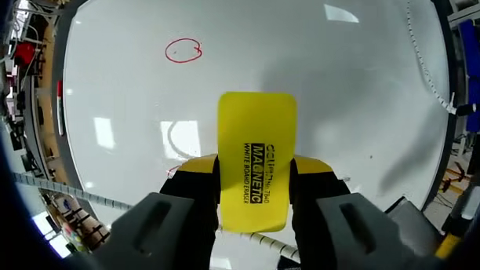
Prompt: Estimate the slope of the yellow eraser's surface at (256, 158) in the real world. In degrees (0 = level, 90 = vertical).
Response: 8°

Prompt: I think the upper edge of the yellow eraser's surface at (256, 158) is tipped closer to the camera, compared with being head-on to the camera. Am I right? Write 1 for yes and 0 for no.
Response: 1

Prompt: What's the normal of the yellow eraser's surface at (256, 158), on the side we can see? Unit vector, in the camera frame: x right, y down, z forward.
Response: (-0.08, 0.13, -0.99)

